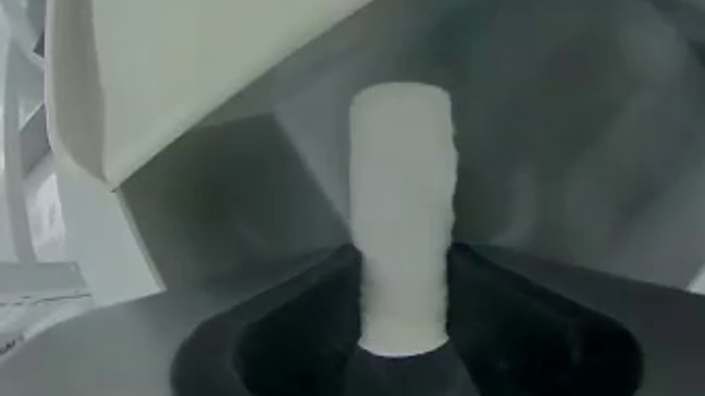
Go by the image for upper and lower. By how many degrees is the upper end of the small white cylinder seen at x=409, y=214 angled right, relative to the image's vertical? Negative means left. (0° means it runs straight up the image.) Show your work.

Ends: upper x=419, y=83; lower x=397, y=357
Result: 5

